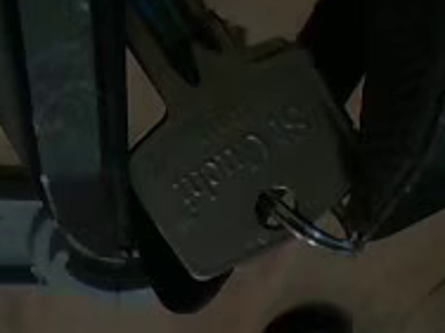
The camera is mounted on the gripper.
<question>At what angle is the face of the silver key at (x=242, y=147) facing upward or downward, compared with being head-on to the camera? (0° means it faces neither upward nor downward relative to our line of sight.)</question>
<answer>10° downward</answer>
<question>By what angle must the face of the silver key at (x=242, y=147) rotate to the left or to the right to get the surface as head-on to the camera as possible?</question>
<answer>turn it 4° to the left</answer>
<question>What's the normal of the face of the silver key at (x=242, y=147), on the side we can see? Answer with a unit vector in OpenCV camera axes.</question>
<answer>[0.05, 0.19, -0.98]</answer>
